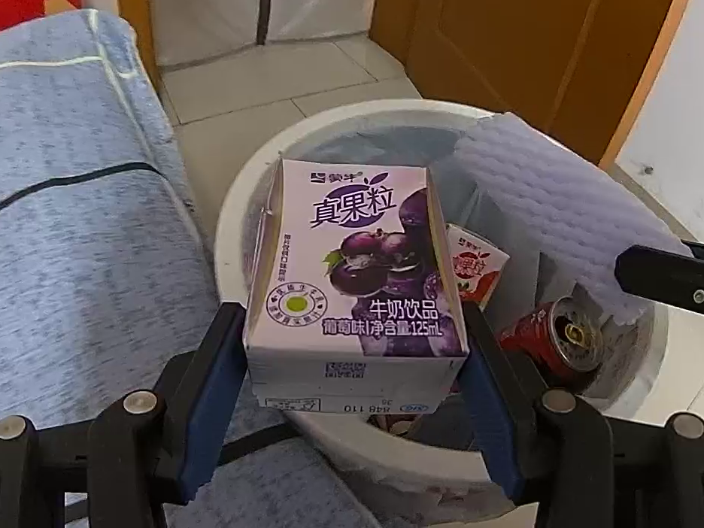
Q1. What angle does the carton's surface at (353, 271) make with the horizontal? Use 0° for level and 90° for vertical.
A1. 5 deg.

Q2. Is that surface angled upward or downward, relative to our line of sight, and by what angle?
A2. 41 deg upward.

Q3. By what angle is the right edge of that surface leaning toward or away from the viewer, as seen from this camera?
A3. 7 deg away from the viewer.

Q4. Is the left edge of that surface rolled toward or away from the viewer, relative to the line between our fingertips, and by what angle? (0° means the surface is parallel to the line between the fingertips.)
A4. 5 deg toward the viewer.

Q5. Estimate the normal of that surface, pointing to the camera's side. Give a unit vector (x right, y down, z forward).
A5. x=0.09, y=-0.66, z=-0.74

